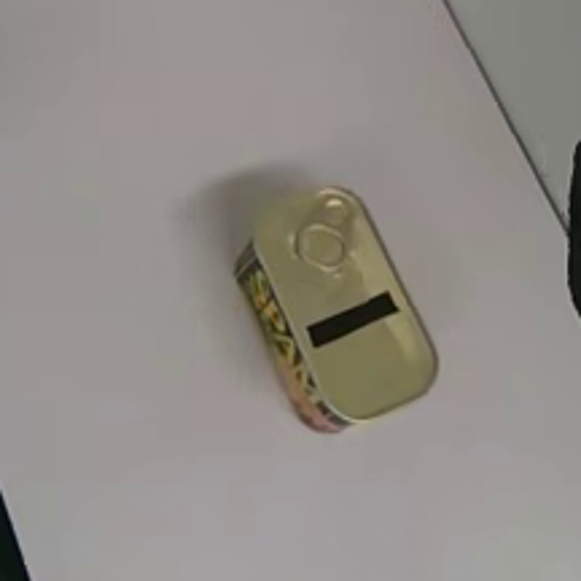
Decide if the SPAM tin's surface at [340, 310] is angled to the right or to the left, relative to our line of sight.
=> right
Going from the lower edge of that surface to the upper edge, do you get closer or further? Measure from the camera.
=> further
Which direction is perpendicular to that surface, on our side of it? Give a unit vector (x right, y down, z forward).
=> [0.24, -0.27, -0.93]
